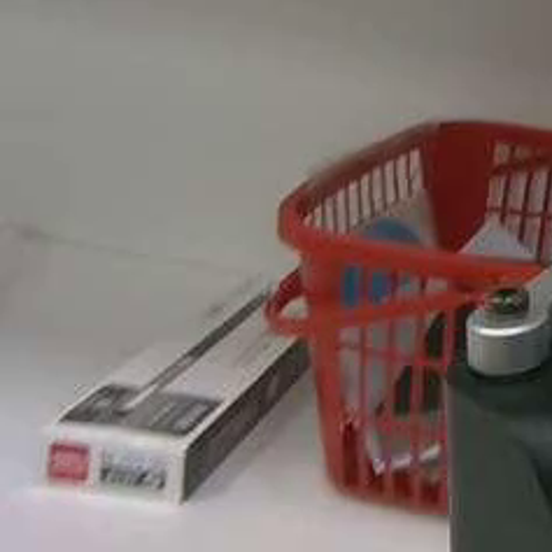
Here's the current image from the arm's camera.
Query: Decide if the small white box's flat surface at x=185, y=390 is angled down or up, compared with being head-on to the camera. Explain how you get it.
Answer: Normal (right, down, forward): (0.02, -0.91, -0.42)
Result: Up
